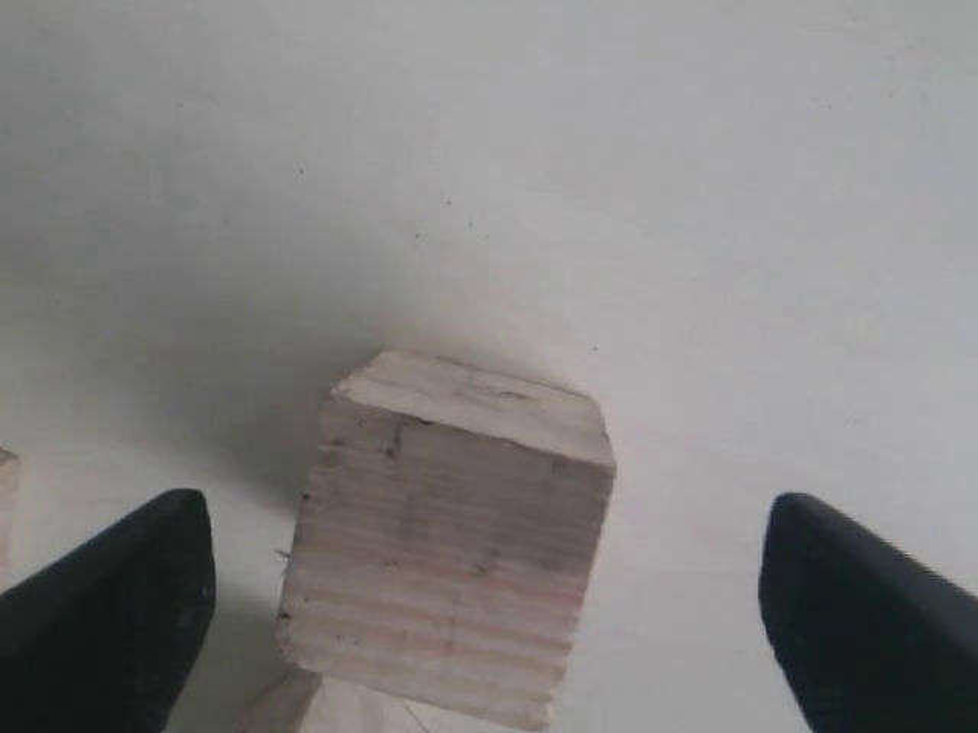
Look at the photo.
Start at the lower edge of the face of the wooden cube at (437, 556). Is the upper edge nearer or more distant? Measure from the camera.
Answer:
Nearer
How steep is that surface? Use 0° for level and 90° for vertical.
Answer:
1°
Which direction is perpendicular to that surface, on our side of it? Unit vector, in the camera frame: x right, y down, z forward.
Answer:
(-0.08, 0.18, -0.98)
